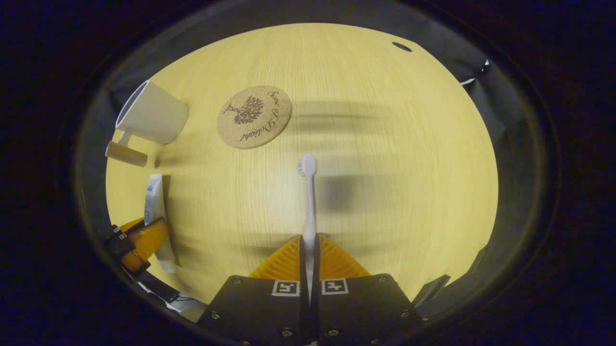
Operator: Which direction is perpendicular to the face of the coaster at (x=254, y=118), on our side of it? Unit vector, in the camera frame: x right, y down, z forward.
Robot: (-0.02, -0.13, -0.99)
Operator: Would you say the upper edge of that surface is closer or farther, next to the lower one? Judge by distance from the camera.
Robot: farther
